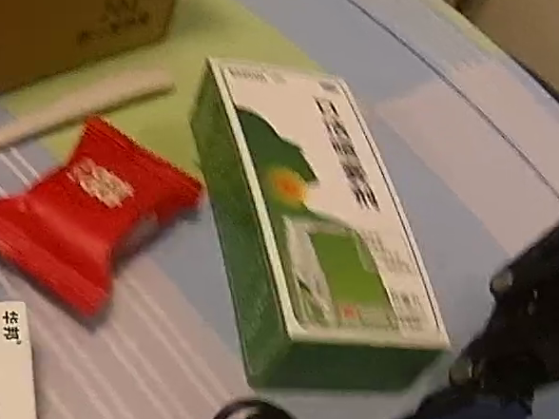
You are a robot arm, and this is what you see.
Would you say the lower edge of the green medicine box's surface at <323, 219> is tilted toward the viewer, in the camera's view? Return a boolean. True
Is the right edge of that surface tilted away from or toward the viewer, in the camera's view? Away.
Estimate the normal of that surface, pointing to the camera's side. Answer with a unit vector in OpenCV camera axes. [0.35, -0.64, -0.68]
